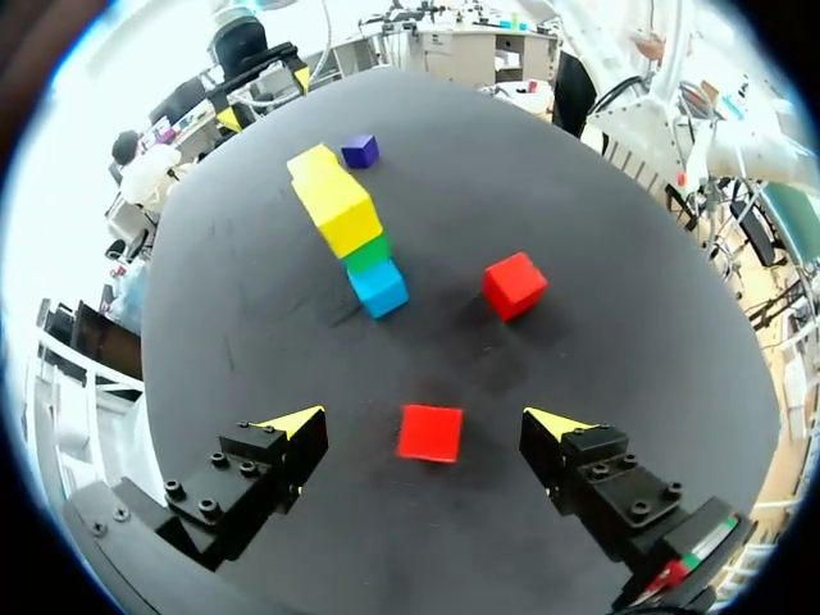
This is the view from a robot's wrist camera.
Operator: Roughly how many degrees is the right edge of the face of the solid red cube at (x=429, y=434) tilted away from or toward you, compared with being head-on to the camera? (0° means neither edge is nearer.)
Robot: 1° toward
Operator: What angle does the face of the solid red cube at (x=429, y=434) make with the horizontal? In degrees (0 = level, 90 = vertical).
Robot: 6°
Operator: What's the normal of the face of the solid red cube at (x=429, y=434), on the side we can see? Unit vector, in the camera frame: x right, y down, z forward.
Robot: (-0.09, -0.50, -0.86)
